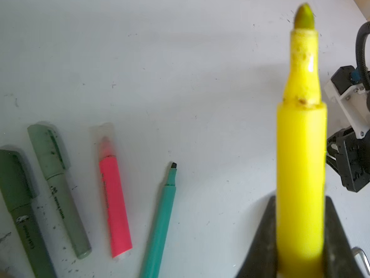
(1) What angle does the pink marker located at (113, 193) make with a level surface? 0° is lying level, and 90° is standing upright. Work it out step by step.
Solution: Ends: lower (122, 254); upper (104, 137)
Axis, upper to lower (right, down, forward): x=0.28, y=0.91, z=-0.31
Up: x=0.02, y=-0.32, z=-0.95
Result: 0°
